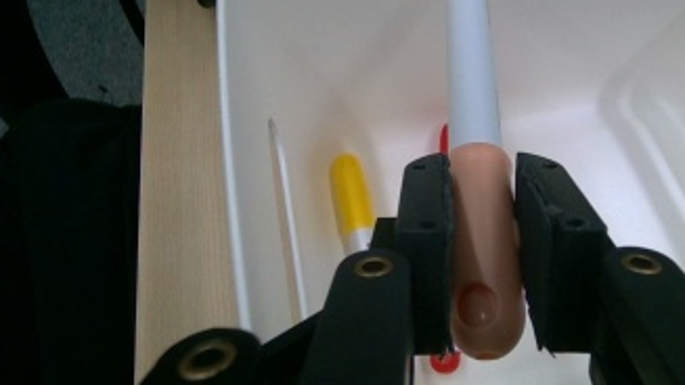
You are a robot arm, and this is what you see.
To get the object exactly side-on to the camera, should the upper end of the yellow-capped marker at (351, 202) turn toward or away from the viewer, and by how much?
turn it 21° toward the viewer
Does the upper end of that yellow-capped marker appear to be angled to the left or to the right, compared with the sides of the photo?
to the left
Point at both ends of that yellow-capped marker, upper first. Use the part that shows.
(343, 154) and (360, 250)
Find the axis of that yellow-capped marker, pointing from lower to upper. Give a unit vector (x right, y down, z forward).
[-0.16, -0.91, 0.37]
